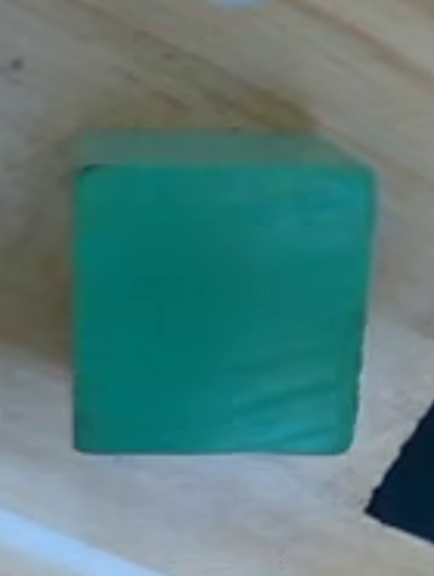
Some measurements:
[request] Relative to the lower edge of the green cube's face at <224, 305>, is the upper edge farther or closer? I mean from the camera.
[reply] closer
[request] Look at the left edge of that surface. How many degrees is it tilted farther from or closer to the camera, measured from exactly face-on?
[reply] 7 degrees closer to the camera
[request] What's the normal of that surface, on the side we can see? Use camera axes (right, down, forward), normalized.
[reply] [0.12, 0.20, -0.97]
